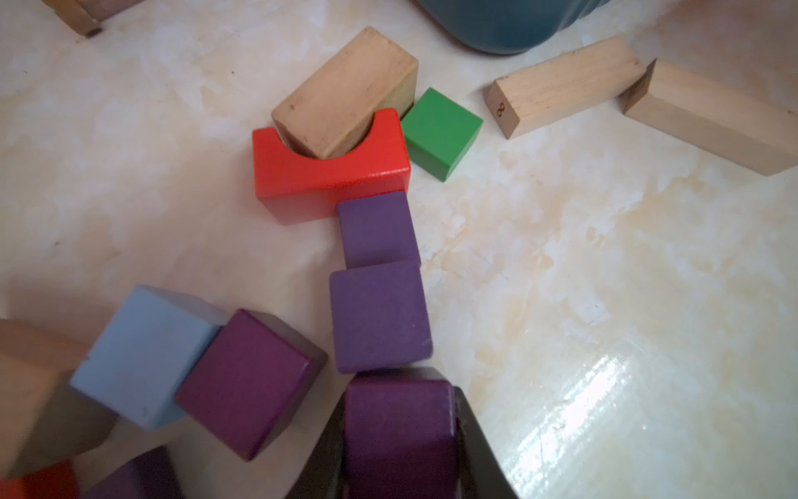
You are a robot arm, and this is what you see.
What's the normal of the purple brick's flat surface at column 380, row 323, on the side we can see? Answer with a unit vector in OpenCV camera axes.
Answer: [0.00, -0.33, -0.94]
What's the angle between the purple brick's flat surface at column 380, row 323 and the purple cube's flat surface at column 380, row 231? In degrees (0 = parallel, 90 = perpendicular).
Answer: 2°
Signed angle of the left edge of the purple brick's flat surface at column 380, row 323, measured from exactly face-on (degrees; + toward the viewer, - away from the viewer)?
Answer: -3
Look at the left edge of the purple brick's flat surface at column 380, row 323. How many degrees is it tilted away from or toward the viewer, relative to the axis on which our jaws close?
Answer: Away by 1°
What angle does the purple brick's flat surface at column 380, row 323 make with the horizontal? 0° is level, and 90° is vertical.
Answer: 4°
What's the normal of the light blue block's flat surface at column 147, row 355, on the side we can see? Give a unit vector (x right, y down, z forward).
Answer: [0.06, -0.25, -0.97]
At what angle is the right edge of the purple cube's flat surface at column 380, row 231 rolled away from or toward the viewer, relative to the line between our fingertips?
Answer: Toward by 2°
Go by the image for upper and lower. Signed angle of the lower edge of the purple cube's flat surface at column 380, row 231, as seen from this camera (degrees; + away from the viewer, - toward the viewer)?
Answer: -21
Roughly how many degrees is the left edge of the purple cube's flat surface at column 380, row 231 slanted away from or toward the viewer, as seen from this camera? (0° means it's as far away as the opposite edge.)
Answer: Away by 4°
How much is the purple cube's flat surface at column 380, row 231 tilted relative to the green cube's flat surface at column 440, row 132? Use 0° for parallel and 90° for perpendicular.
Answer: 3°
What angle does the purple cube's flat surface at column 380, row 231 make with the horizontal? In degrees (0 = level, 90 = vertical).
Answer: 4°
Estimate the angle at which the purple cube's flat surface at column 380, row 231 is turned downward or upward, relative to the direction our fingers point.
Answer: Up by 45°
